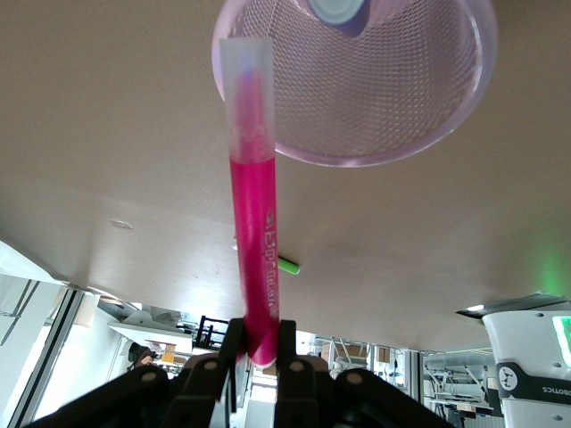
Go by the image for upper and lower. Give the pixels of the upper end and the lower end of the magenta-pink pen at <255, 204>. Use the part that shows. <246, 37> and <264, 366>
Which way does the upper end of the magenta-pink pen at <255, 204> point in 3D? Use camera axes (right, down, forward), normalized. x=0.00, y=-0.86, z=-0.51
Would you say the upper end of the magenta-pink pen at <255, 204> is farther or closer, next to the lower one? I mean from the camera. closer
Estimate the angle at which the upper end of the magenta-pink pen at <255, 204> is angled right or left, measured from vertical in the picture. 3° left
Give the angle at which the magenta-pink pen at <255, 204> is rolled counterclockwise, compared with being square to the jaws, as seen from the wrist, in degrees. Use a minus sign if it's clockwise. 0
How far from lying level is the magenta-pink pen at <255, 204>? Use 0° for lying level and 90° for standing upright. 32°
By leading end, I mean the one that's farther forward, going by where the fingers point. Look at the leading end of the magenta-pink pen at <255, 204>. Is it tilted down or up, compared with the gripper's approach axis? down
